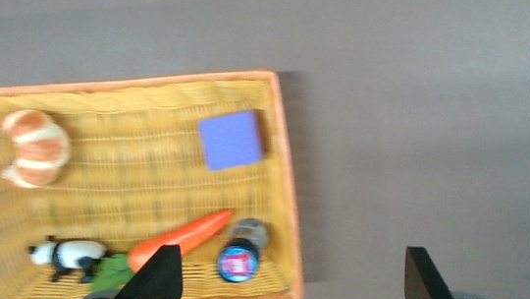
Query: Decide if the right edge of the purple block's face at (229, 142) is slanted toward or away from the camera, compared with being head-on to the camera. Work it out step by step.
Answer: Normal (right, down, forward): (-0.14, 0.14, -0.98)
Result: toward the camera
